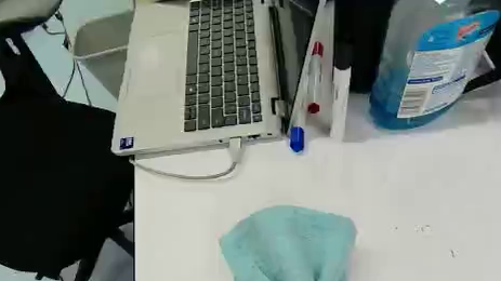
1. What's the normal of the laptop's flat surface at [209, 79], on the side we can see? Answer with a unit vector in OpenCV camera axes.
x=-0.21, y=-0.68, z=-0.71
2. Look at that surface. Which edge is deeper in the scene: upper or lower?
Upper.
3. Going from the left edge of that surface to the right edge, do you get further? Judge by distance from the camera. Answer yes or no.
No.
